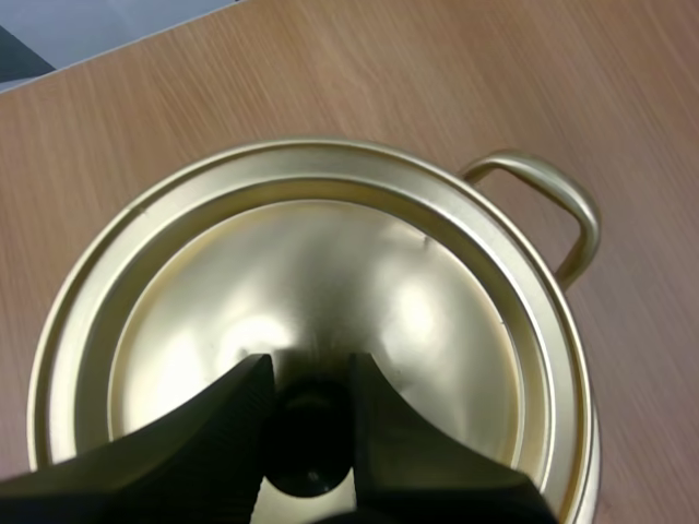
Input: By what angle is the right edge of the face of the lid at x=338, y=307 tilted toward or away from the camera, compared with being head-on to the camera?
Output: 4 degrees toward
